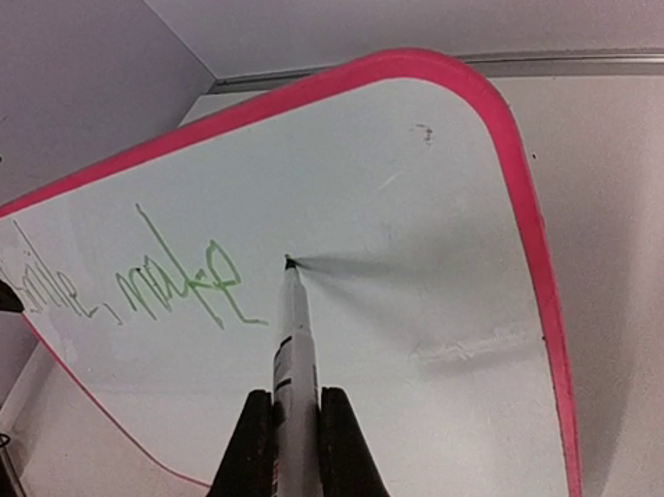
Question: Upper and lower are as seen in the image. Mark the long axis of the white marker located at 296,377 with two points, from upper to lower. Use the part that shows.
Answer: 293,257 and 300,496

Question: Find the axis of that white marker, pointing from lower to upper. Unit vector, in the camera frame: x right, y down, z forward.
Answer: [-0.08, -0.34, 0.94]

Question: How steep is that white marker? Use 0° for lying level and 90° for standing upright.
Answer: 28°

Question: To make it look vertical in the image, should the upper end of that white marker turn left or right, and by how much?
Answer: Turn it 2° right

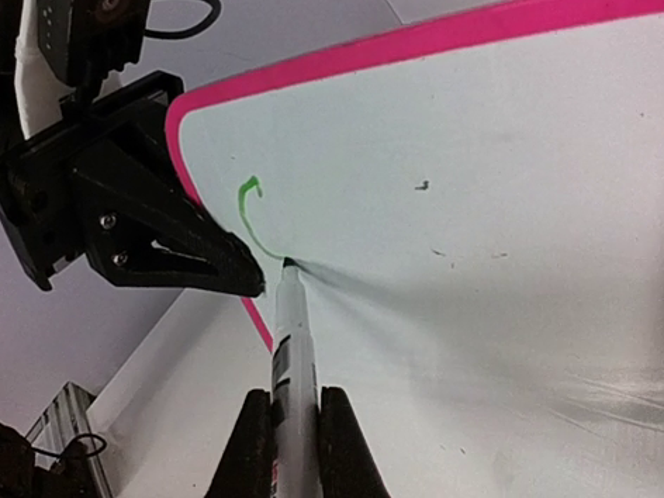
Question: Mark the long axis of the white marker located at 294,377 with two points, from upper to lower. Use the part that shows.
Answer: 291,258 and 297,497

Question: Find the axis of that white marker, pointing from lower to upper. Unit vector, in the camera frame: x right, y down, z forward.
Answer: [-0.08, -0.48, 0.88]

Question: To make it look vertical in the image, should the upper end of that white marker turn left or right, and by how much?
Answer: Turn it 1° right

